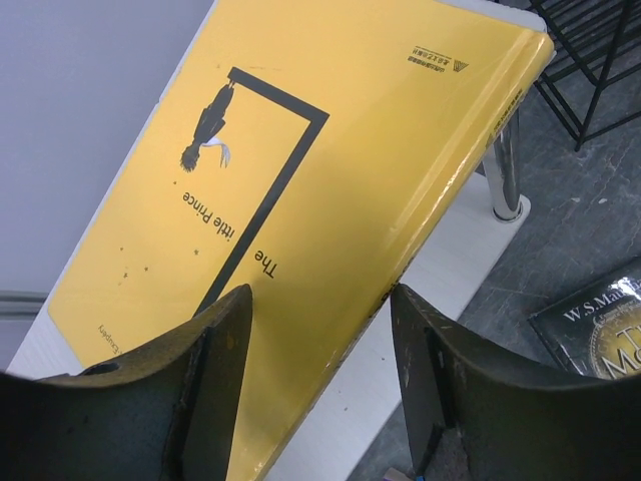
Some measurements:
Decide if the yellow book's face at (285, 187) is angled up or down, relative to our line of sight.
up
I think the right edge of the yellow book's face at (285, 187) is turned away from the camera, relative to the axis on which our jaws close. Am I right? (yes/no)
no
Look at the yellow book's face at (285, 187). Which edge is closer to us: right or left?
right
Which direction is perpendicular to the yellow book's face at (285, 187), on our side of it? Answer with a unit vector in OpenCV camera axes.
(-0.45, -0.15, -0.88)
